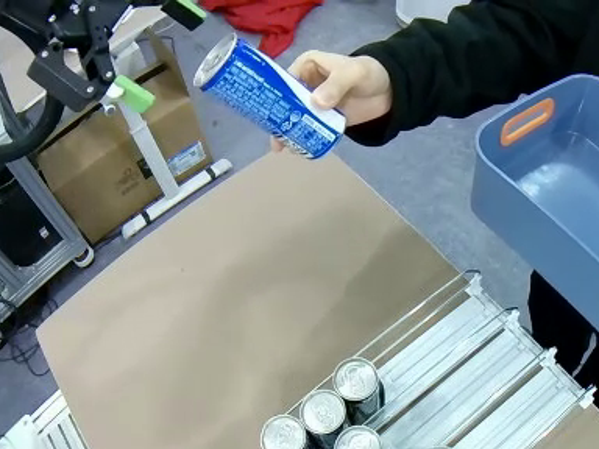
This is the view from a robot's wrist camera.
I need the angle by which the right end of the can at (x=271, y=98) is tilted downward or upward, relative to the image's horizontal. 38 degrees down
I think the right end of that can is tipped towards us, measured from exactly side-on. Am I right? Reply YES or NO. NO
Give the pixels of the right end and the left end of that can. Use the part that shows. (x=332, y=147) and (x=209, y=51)
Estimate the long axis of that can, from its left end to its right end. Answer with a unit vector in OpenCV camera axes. x=0.72, y=0.48, z=0.50
